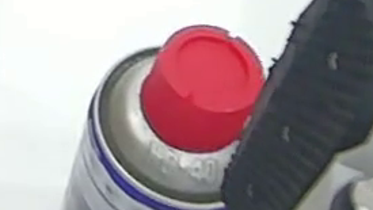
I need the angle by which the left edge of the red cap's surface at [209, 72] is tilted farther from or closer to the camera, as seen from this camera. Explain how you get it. Normal (right, down, forward): [0.21, -0.37, -0.90]
Result: 15° closer to the camera
